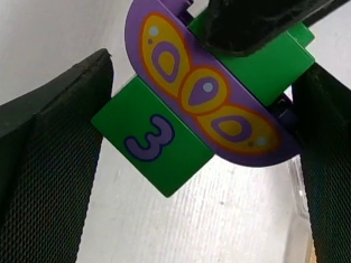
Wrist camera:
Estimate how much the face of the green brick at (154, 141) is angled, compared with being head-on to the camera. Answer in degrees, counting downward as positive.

25

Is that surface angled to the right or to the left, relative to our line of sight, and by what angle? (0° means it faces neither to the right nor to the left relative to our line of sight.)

15 degrees left

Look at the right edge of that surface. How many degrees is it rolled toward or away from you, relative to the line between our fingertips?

5 degrees toward

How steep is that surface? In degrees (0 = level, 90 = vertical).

29 degrees

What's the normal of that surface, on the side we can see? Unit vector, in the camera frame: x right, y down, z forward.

(-0.19, 0.40, -0.90)

